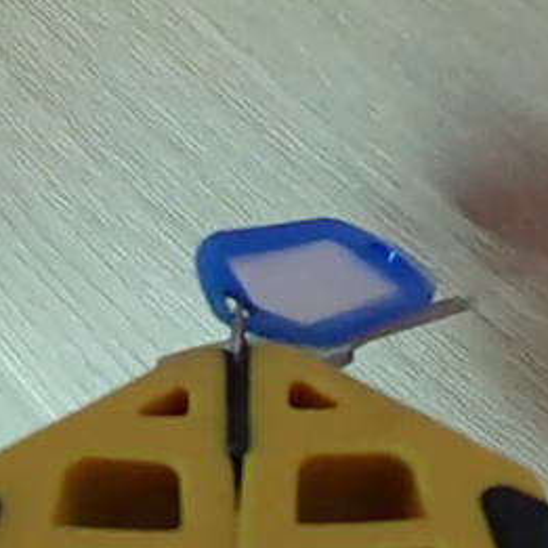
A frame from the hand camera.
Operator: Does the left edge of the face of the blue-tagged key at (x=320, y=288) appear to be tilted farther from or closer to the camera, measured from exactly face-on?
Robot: Closer
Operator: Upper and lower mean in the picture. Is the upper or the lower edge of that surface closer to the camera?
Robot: Lower
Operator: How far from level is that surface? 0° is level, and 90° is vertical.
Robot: 75°
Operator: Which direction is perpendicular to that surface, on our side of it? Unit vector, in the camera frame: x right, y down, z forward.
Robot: [0.50, -0.70, -0.51]
